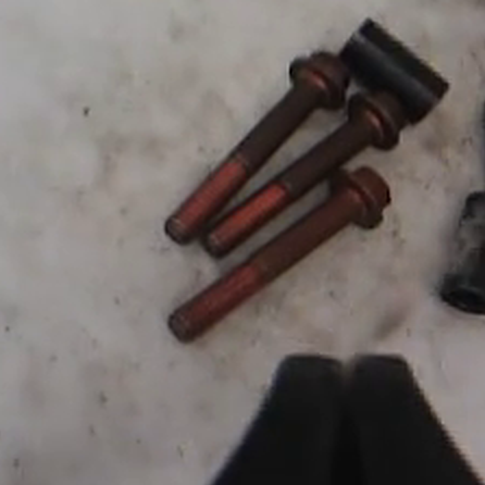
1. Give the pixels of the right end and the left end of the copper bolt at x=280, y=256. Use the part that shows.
x=382, y=178 and x=174, y=335
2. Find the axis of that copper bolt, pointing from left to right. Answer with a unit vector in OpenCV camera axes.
(0.75, -0.55, 0.38)
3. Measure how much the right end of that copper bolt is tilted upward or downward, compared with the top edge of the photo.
37 deg upward.
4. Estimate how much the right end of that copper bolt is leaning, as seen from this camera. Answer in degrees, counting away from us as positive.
24
